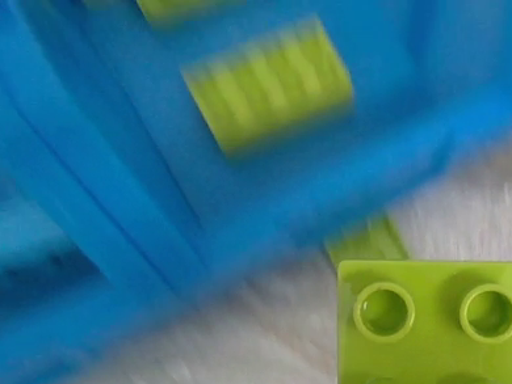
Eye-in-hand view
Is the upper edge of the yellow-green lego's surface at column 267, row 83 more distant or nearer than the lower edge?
more distant
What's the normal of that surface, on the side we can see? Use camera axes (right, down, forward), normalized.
[-0.13, -0.33, -0.94]
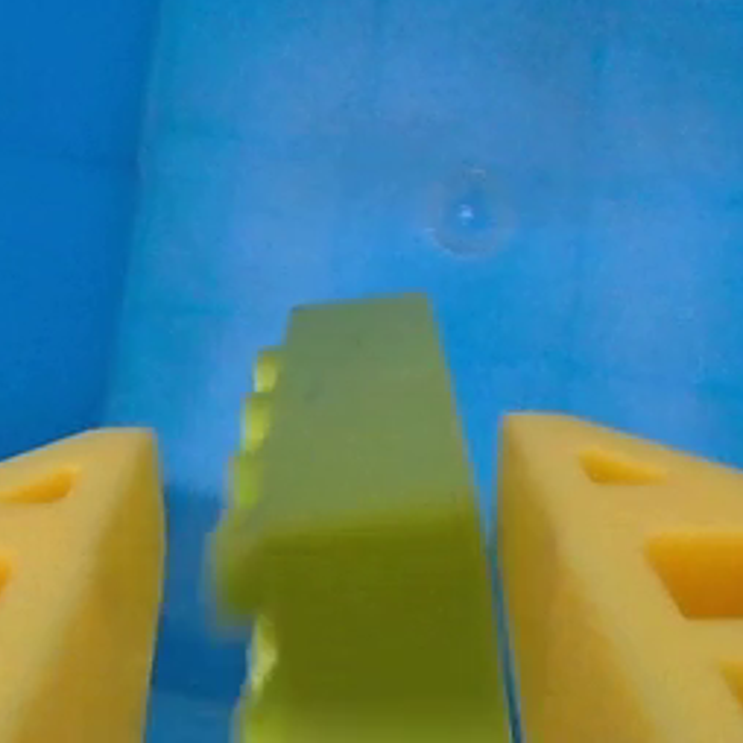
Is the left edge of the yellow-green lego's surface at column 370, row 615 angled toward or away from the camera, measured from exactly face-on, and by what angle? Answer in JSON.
{"direction": "away", "degrees": 4}
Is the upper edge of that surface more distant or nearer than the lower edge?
nearer
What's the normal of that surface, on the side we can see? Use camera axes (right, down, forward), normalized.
[-0.05, 0.30, -0.95]
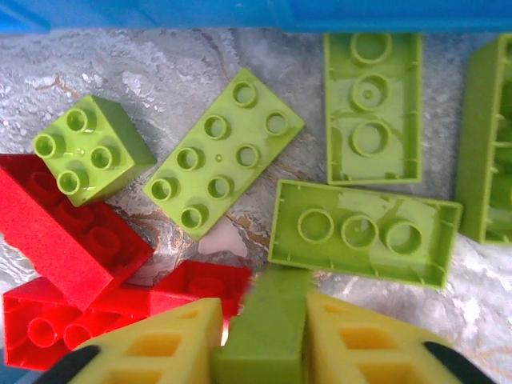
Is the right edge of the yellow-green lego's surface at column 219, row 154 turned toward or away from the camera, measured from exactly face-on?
toward
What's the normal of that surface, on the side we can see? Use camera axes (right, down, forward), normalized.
[-0.14, 0.12, -0.98]
